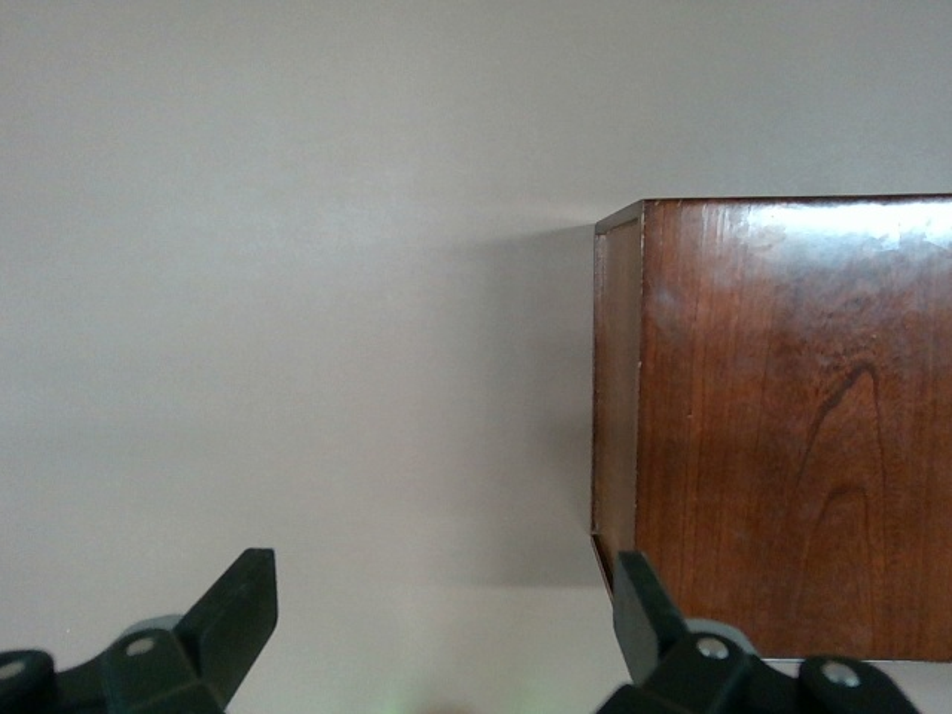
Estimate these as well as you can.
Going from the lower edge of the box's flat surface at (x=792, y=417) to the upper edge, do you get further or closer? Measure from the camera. Closer.
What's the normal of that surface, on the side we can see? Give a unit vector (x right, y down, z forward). [-0.05, 0.14, -0.99]
